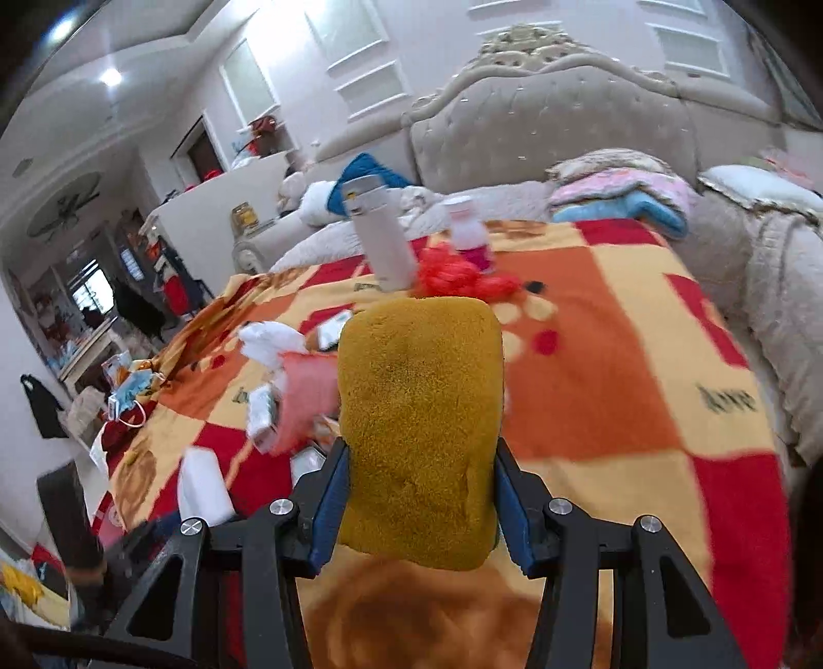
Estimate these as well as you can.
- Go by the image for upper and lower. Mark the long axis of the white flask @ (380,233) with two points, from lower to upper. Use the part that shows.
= (403,290) and (357,176)
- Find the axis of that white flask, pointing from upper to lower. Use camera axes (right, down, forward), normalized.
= x=0.33, y=0.79, z=0.52
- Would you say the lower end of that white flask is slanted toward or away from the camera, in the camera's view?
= away from the camera
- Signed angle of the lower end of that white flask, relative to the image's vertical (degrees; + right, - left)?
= 22
